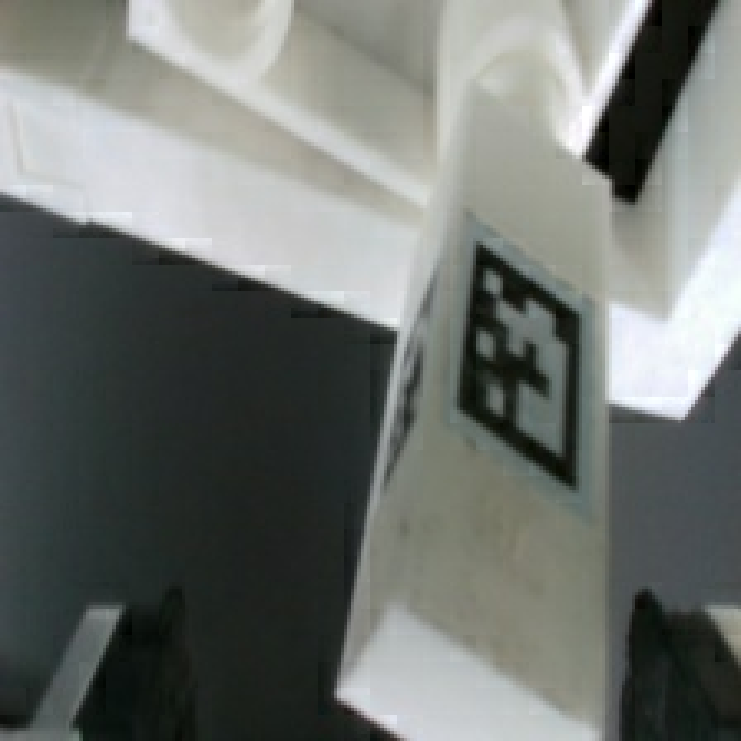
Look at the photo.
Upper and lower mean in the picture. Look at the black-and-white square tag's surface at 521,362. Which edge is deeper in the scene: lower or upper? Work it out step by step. Normal (right, down, forward): [0.26, -0.51, -0.82]
Result: the upper edge
